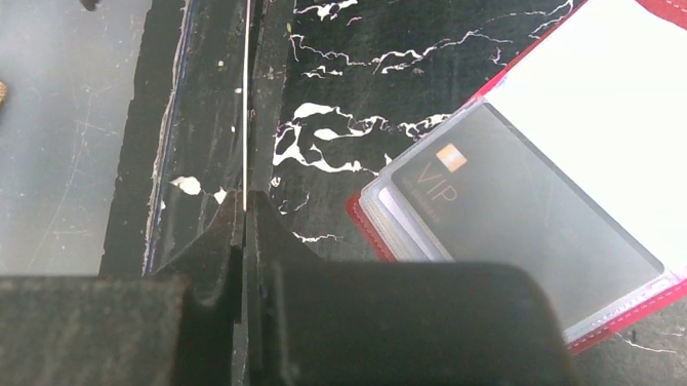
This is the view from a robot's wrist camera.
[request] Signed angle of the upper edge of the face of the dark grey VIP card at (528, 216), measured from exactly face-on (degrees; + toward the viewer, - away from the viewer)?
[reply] -7
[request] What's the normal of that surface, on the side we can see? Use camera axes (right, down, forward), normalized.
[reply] (-0.37, -0.16, -0.91)
